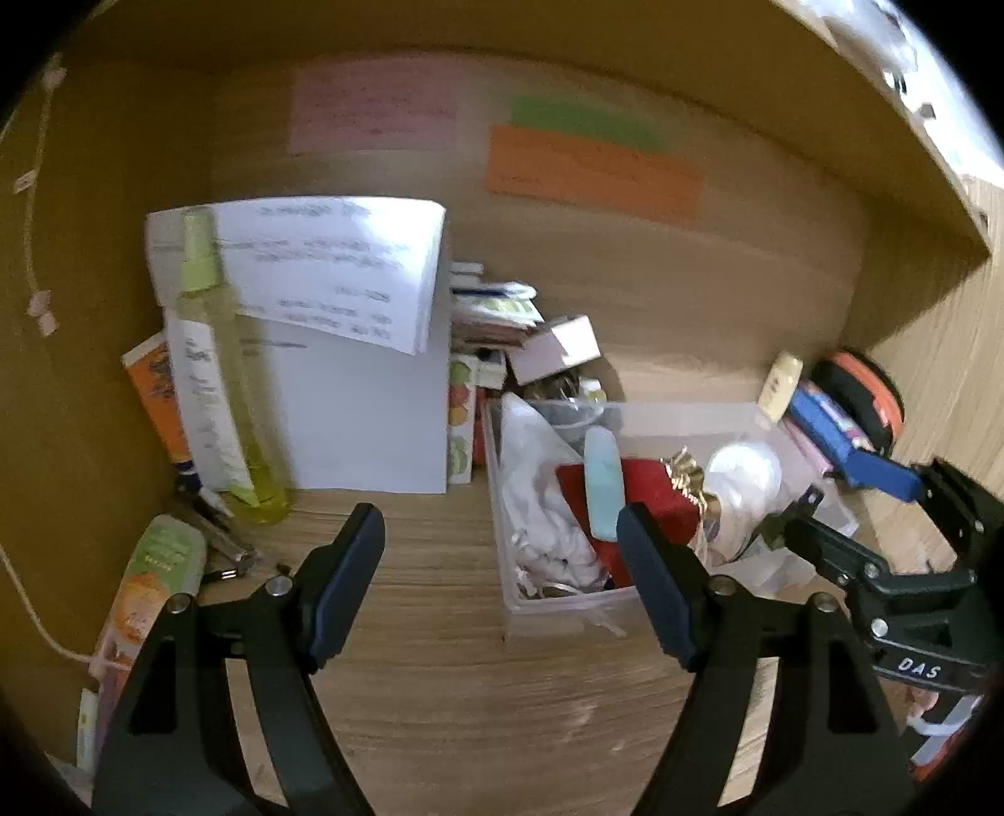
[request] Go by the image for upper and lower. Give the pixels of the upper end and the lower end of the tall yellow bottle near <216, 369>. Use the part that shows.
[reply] <196, 207> and <268, 524>
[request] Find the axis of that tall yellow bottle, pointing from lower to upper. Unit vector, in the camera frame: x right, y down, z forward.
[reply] (0.05, -0.88, -0.48)
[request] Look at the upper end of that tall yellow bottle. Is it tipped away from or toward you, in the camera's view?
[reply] toward me
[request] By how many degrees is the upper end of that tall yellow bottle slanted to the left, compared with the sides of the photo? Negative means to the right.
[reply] 13
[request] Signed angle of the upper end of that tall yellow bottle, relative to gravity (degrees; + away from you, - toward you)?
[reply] 5
